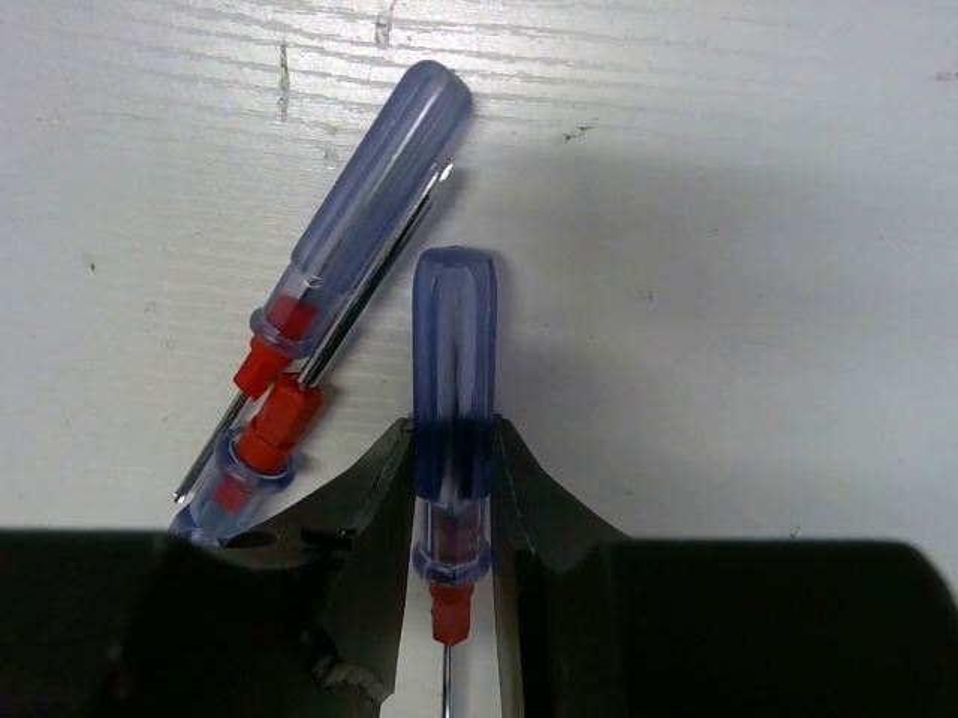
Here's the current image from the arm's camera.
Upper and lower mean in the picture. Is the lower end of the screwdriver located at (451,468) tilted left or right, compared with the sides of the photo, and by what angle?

1° left.

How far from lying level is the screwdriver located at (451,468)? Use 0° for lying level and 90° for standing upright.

2°.

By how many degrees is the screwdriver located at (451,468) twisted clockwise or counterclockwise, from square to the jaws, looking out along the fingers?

2° clockwise.

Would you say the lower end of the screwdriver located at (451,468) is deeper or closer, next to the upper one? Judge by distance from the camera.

Deeper.

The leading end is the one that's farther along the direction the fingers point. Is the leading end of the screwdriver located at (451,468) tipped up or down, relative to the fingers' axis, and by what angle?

57° up.

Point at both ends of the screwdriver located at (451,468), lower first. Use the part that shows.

(447,717) and (456,247)

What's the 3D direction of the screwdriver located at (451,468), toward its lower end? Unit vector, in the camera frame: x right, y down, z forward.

[-0.03, 0.96, 0.29]

